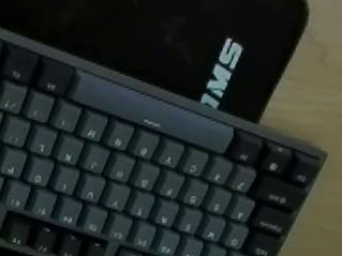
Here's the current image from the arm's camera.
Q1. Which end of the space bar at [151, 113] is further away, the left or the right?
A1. right

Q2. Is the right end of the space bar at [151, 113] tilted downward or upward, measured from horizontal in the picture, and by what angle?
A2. down by 21 degrees

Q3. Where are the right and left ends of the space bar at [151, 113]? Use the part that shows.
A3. [230, 143] and [74, 84]

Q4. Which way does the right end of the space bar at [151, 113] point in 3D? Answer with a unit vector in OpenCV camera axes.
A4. (0.88, 0.34, 0.32)

